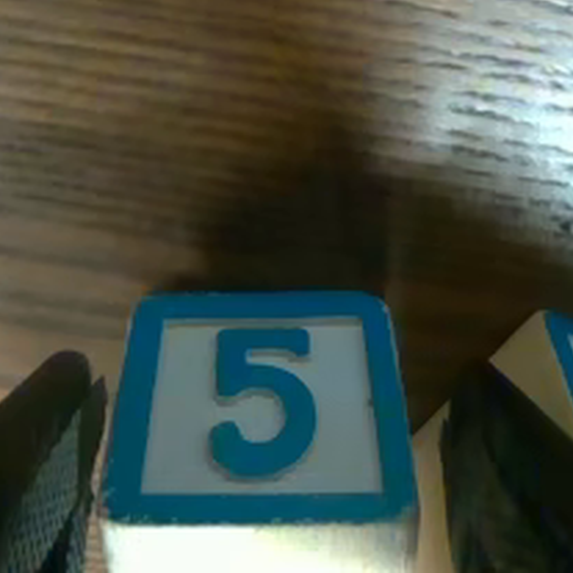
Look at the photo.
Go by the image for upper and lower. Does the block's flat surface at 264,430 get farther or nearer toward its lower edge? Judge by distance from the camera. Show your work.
Normal (right, down, forward): x=0.02, y=-0.73, z=-0.69
Result: nearer

